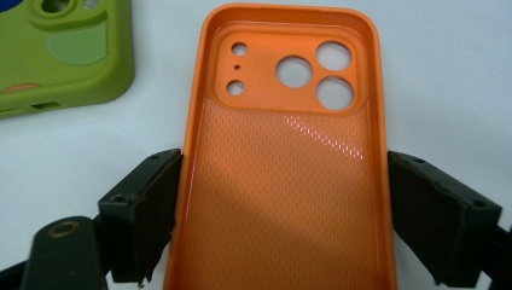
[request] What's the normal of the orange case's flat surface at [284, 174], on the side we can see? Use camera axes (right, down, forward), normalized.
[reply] [0.00, -0.31, -0.95]
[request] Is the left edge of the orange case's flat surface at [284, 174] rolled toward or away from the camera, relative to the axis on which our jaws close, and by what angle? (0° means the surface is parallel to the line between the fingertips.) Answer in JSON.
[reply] {"direction": "away", "degrees": 1}
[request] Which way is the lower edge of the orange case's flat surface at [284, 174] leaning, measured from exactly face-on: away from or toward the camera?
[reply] toward
